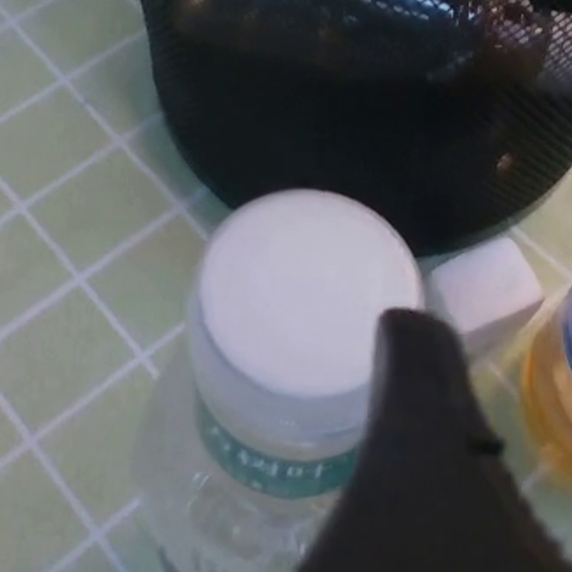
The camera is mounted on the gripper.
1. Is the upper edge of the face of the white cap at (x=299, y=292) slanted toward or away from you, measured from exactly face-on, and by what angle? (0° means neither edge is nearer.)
23° away.
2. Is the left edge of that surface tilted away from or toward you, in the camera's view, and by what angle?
3° toward.
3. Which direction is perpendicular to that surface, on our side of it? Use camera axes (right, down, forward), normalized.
[0.03, -0.40, -0.92]
